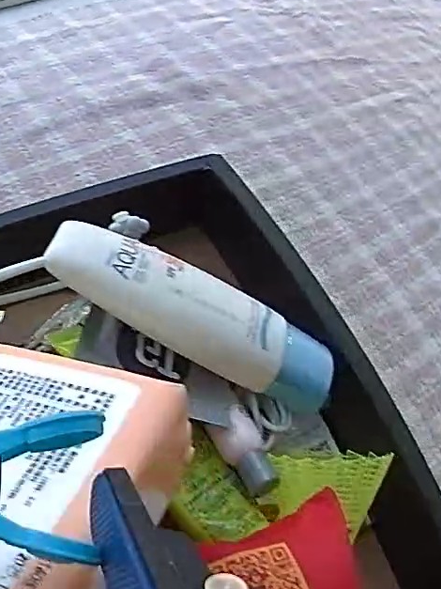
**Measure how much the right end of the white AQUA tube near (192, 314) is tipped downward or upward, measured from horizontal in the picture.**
Downward by 29 degrees

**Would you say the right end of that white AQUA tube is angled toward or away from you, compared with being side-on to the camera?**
Away from me

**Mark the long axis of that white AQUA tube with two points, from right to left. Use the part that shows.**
(329, 393) and (51, 241)

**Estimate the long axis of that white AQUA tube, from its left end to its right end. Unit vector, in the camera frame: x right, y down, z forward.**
x=0.87, y=0.46, z=0.19

